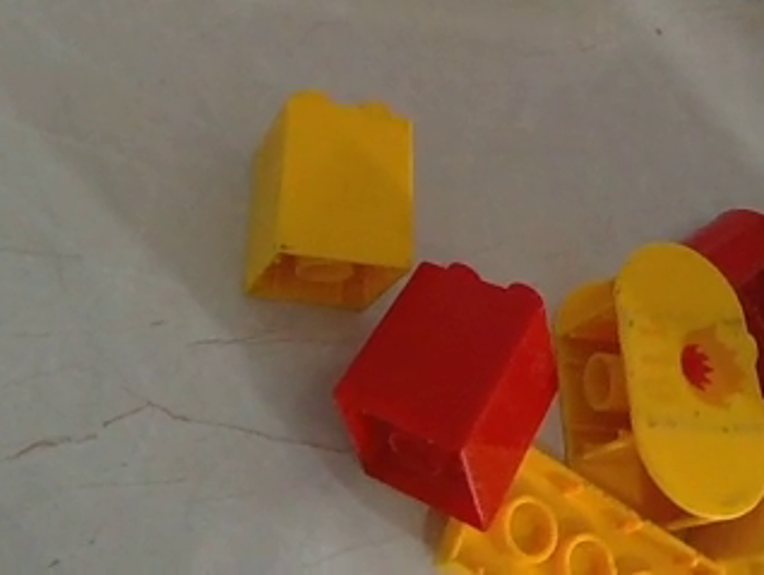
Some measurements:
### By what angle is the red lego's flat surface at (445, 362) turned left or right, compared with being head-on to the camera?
6° left

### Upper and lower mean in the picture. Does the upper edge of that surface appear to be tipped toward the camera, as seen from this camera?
Nope

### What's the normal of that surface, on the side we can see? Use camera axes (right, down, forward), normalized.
x=-0.14, y=-0.60, z=-0.79

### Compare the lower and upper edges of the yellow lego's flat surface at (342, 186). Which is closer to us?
Lower

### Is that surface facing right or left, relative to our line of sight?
Right

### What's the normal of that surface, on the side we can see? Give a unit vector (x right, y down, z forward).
x=0.34, y=-0.30, z=-0.89

